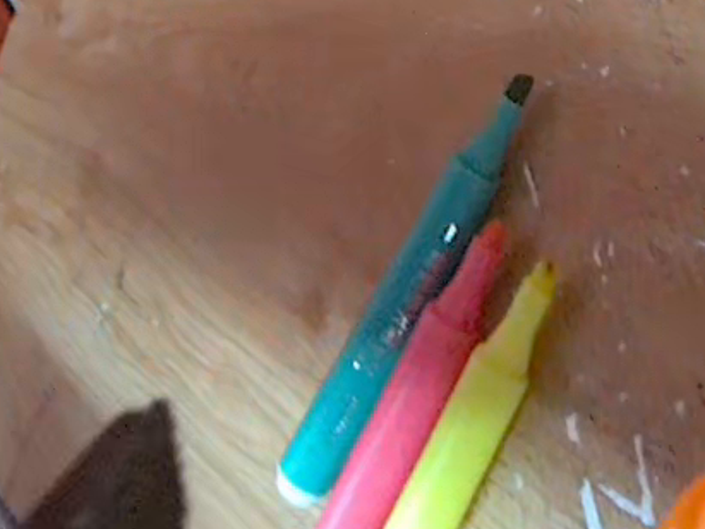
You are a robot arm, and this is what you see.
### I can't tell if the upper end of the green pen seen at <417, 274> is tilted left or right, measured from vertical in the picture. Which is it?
right

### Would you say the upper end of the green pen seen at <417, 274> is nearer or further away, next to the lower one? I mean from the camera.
nearer

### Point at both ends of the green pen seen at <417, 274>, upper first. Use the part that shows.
<530, 77> and <288, 498>

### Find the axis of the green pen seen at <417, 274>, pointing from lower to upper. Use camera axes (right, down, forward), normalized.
(0.49, -0.79, -0.36)

